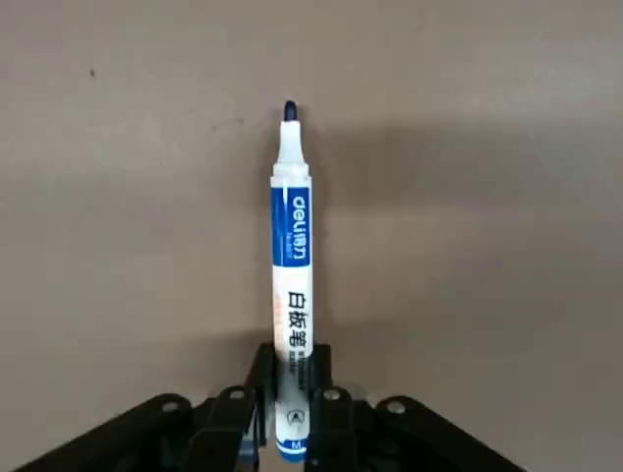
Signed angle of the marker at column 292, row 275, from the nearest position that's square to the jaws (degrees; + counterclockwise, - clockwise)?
0
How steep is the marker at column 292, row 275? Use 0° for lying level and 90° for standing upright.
6 deg
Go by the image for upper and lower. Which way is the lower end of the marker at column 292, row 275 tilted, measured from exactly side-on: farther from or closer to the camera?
Farther from the camera
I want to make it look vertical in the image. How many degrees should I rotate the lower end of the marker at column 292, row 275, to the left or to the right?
Turn it 1 deg to the left
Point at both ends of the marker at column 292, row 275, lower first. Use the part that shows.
column 296, row 461 and column 288, row 101
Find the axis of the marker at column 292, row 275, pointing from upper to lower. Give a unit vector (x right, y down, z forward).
x=0.01, y=1.00, z=0.10
